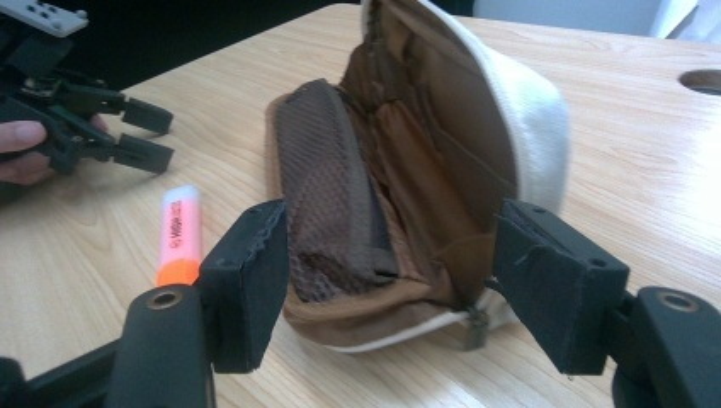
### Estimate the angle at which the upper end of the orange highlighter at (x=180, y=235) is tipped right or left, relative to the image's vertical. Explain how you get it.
Ends: upper (x=182, y=185); lower (x=177, y=285)
Result: 3 degrees right.

